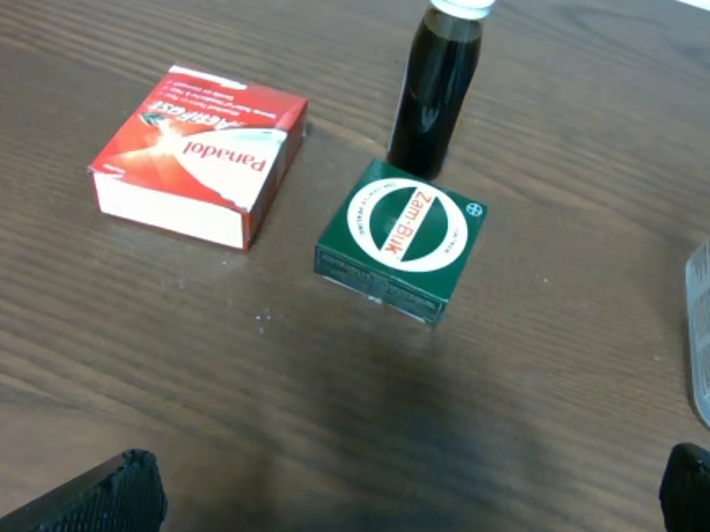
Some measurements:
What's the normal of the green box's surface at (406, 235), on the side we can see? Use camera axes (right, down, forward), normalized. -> [0.09, -0.58, -0.81]
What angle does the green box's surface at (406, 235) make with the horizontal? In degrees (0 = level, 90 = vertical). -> 2°
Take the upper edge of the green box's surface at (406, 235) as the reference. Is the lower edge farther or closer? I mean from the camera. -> Closer
